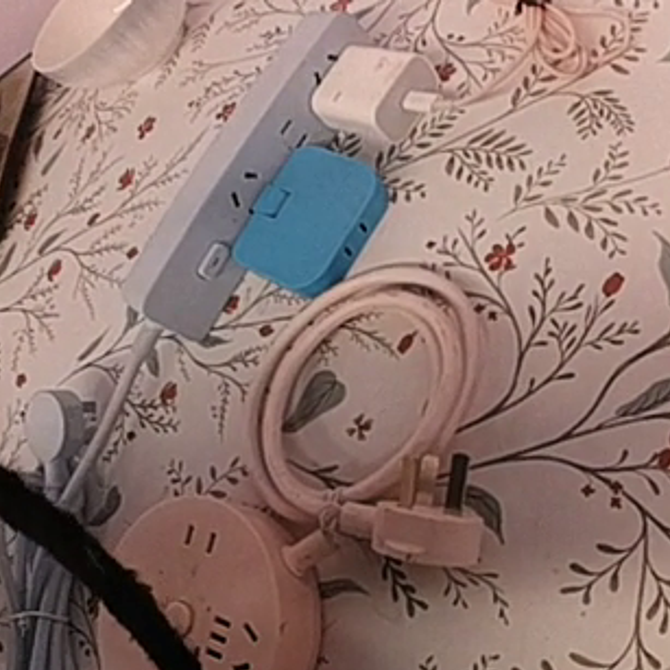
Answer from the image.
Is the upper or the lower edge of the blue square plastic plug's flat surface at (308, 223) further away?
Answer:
The upper edge.
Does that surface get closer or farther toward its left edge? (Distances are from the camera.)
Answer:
Farther.
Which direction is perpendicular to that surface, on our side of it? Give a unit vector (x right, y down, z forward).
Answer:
(-0.45, -0.32, -0.83)
